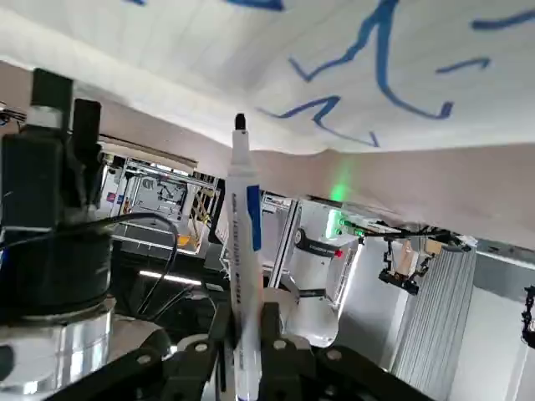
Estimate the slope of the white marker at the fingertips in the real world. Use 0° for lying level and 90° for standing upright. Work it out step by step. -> Ends: upper (240, 114); lower (250, 400)
Axis, lower to upper (right, down, forward): (-0.02, -0.99, -0.13)
Up: (-0.24, 0.97, -0.01)
Result: 73 degrees
